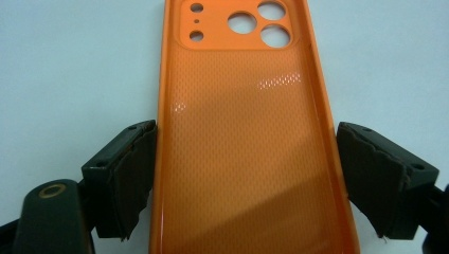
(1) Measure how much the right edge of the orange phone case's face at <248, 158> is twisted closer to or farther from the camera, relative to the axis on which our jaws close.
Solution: farther by 1 degree
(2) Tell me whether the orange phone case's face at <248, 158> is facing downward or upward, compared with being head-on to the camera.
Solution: up
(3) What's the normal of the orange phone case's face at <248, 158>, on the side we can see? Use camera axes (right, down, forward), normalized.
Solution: x=0.01, y=-0.33, z=-0.94
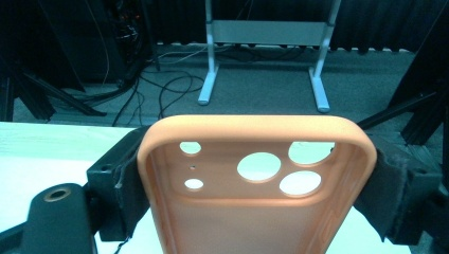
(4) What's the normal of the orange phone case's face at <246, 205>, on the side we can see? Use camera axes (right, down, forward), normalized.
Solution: x=0.00, y=0.48, z=-0.88
